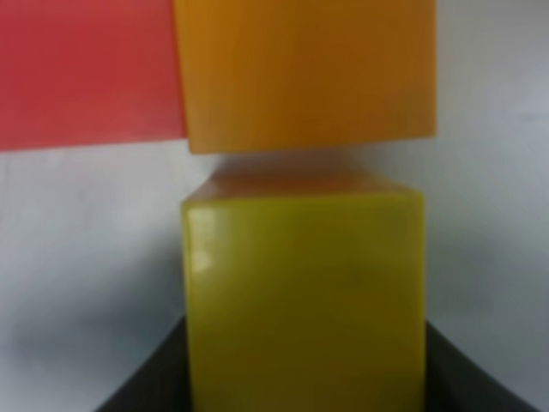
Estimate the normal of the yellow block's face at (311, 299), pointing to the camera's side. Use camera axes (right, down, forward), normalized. x=0.00, y=0.20, z=-0.98
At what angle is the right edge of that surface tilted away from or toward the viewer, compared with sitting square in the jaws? Toward by 2 deg
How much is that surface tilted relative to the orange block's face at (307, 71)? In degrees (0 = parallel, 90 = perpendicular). 3 deg
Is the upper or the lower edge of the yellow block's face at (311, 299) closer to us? Upper
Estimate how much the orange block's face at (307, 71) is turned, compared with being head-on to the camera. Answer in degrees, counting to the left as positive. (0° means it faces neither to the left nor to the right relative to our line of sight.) -4
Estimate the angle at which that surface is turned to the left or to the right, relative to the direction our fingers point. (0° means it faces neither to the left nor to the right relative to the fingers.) Left by 1 deg
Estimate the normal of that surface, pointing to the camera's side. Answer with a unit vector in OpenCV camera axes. x=0.02, y=0.16, z=-0.99
